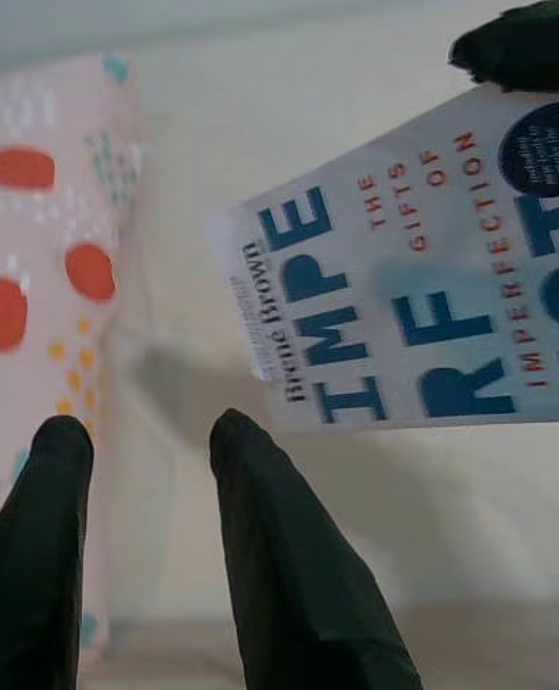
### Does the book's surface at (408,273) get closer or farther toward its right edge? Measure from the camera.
Closer.

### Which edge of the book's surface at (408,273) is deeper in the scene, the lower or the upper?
Lower.

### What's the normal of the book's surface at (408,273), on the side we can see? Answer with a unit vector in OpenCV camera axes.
[-0.60, 0.29, -0.74]

